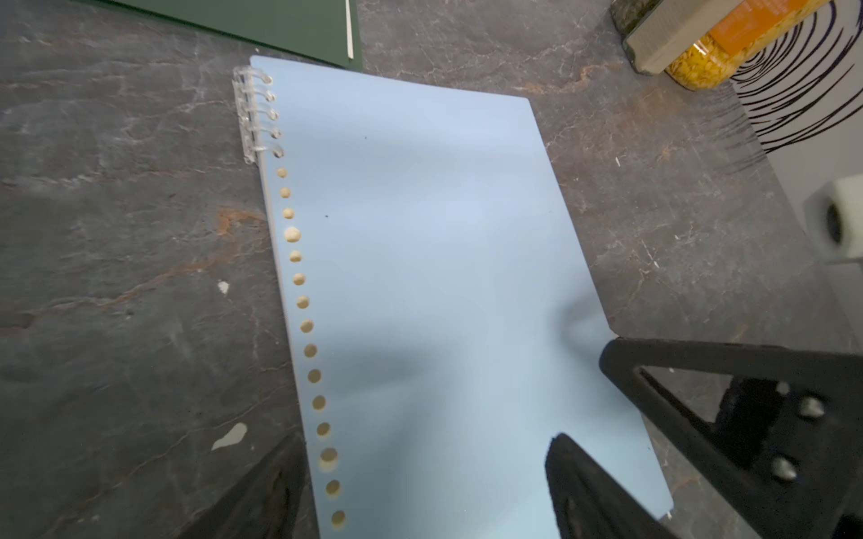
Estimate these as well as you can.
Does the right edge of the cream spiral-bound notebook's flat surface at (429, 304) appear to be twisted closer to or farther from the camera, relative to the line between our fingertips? farther from the camera
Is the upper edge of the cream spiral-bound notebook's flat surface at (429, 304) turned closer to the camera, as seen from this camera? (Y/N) N
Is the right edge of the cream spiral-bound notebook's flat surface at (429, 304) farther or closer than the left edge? farther
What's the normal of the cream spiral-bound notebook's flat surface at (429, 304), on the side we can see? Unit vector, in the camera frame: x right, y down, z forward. [0.40, -0.31, -0.86]
